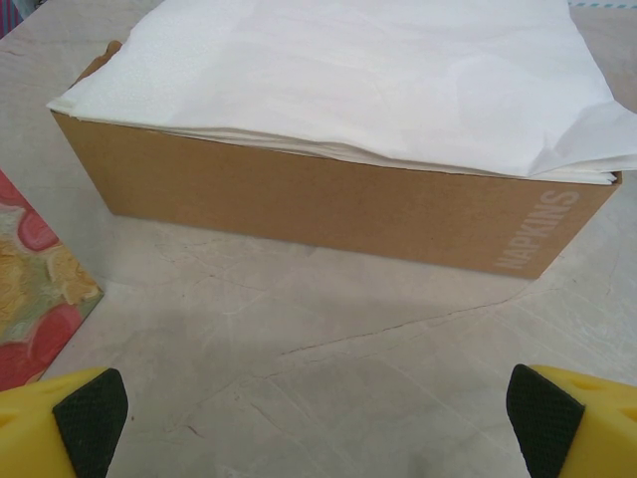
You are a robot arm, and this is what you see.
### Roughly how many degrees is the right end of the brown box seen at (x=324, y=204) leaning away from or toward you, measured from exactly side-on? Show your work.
Ends: right (x=605, y=249); left (x=50, y=161)
Axis, left to right (right, down, forward): (0.98, 0.16, -0.06)
Result: 5 degrees toward me.

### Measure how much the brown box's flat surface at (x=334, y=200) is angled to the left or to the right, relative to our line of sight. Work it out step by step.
Normal (right, down, forward): (-0.17, 0.80, -0.58)
Result: 12 degrees to the left.

